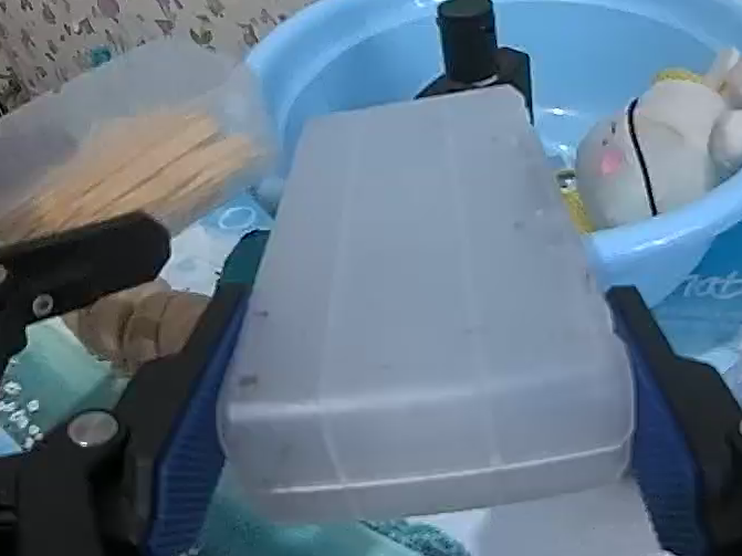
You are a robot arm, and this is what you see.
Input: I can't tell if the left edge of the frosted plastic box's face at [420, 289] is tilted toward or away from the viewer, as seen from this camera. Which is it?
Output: Away
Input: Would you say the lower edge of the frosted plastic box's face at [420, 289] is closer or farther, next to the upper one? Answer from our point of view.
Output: Closer
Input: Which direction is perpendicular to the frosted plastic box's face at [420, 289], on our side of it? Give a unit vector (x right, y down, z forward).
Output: (-0.19, -0.78, -0.60)
